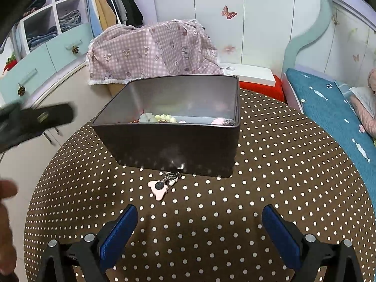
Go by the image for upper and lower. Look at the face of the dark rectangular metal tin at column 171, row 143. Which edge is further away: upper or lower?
Lower.
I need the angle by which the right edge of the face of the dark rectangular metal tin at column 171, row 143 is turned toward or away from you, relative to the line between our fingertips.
9° toward.
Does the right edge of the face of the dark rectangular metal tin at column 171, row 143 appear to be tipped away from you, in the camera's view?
No.
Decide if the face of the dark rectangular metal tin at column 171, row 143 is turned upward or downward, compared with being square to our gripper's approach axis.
Down.
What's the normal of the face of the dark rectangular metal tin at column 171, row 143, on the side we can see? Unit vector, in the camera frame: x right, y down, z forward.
x=-0.21, y=0.73, z=-0.65
